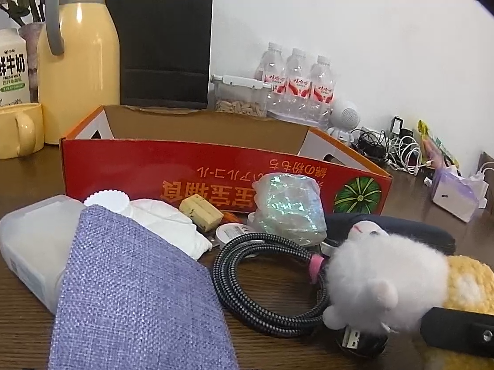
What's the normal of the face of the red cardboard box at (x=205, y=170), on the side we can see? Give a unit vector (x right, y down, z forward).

[0.22, 0.41, -0.88]

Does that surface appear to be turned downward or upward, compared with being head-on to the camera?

Down

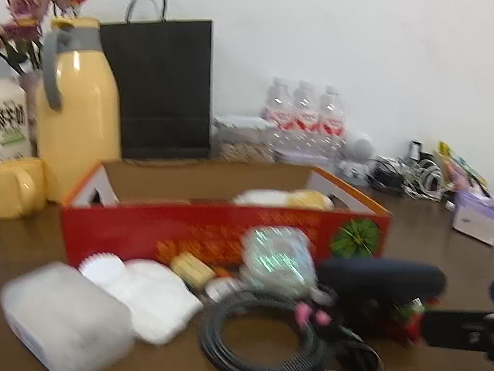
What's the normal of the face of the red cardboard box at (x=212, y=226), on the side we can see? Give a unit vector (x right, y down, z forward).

[0.20, 0.27, -0.94]

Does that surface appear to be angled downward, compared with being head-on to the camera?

Yes

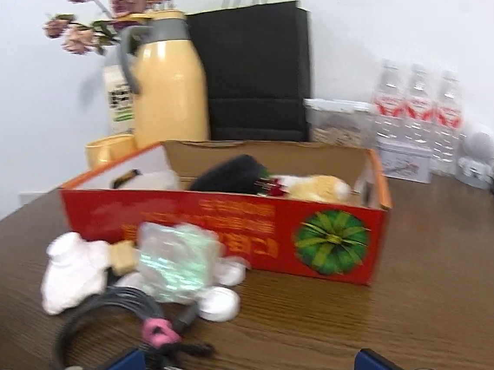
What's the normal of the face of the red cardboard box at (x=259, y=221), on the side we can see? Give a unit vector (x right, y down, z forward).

[-0.30, 0.35, -0.89]

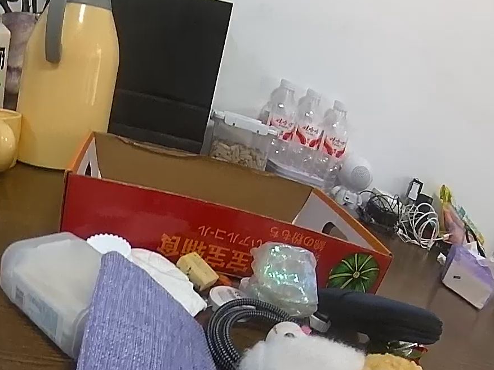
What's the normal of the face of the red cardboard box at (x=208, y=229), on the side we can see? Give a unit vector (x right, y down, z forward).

[0.24, 0.28, -0.93]

